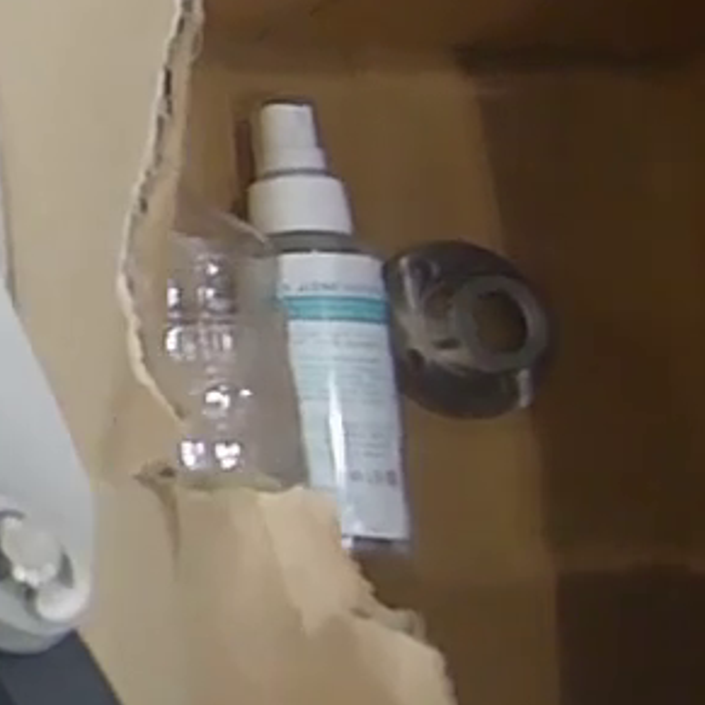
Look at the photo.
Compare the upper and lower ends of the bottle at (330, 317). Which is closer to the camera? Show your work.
Ends: upper (280, 101); lower (376, 548)
Axis, lower to upper (right, down, forward): (-0.13, -0.96, 0.25)
Result: lower

